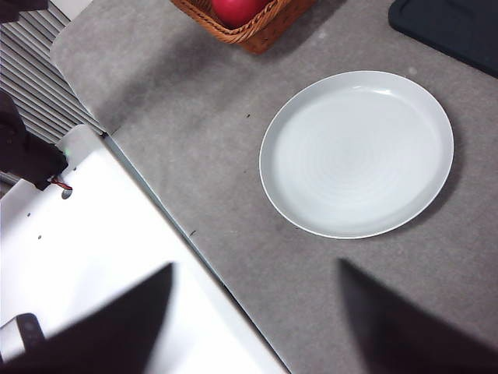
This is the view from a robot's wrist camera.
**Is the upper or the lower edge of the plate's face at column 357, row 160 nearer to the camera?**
lower

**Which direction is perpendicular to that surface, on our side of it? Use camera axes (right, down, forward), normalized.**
(-0.38, -0.35, -0.85)

